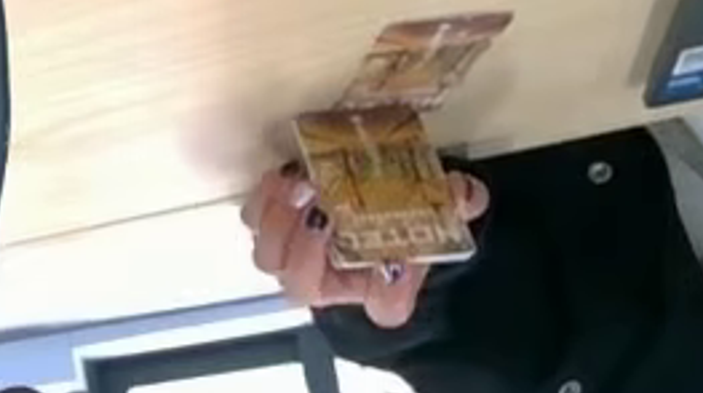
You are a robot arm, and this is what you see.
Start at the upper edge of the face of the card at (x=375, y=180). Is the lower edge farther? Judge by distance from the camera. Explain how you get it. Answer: Normal (right, down, forward): [0.23, -0.49, -0.84]
Result: nope
